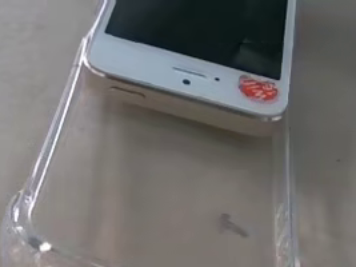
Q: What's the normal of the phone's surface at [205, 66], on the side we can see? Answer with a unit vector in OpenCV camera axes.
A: [0.17, -0.69, -0.70]
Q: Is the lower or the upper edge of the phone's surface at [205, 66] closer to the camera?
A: The lower edge.
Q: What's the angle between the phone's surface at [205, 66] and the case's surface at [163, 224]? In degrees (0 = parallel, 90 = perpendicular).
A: 8 degrees.
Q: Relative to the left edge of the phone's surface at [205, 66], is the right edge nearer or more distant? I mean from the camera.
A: More distant.
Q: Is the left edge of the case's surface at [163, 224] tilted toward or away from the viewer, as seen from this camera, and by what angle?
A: 15 degrees toward the viewer.
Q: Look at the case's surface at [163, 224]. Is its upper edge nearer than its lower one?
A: No.
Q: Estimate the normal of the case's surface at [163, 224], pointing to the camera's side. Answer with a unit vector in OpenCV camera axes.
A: [0.20, -0.78, -0.60]
